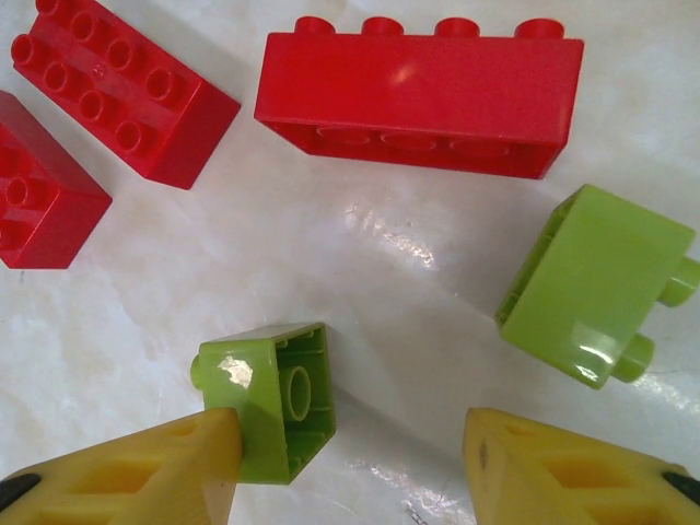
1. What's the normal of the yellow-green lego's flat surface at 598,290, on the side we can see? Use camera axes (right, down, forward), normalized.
x=-0.33, y=-0.02, z=-0.94
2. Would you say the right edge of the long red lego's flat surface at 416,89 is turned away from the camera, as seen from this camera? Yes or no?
no
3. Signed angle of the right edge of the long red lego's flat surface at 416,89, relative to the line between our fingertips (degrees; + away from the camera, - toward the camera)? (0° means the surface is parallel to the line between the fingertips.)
-17
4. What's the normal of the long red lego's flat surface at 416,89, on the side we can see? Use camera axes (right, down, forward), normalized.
x=-0.30, y=0.02, z=-0.96
